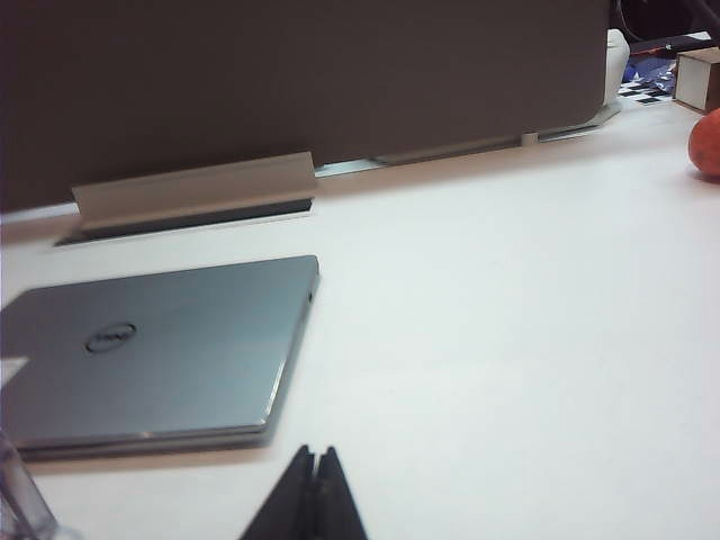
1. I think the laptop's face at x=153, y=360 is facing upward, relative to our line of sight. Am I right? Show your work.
Normal (right, down, forward): (-0.16, -0.86, -0.48)
Result: yes
